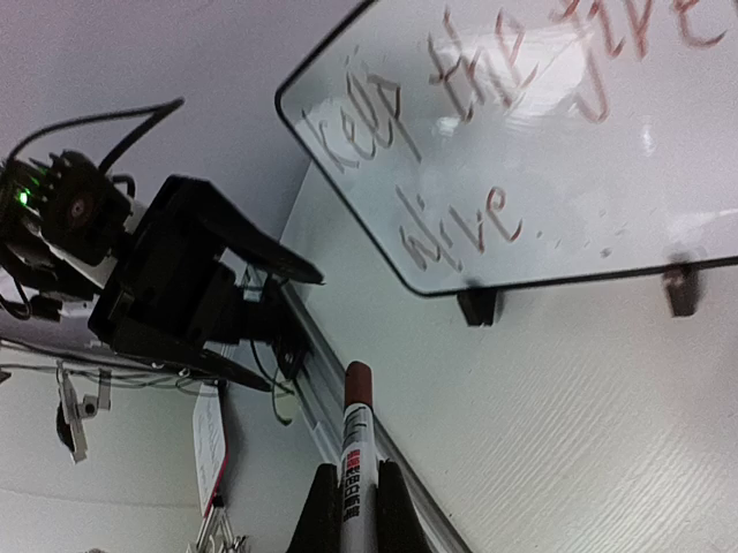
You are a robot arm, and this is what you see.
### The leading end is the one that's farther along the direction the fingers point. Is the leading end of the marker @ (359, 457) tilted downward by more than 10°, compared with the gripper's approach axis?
Yes

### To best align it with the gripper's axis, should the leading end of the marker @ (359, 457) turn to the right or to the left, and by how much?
0°

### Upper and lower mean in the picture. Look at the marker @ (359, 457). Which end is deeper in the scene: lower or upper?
The upper end

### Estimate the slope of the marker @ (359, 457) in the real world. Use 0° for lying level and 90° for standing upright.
32°

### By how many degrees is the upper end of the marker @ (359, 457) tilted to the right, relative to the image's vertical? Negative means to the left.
0

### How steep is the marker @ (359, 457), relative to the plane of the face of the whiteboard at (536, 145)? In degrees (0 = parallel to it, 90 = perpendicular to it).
32°

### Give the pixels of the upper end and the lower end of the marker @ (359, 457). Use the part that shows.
(358, 362) and (359, 552)

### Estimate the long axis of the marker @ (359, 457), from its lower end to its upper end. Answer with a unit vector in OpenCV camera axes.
x=-0.03, y=-0.08, z=1.00

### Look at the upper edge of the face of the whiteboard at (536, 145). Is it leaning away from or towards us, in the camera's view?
Towards us

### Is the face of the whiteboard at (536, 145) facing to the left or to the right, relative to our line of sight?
To the left

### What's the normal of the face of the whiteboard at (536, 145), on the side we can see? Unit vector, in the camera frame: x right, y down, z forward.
x=-0.53, y=0.69, z=-0.49

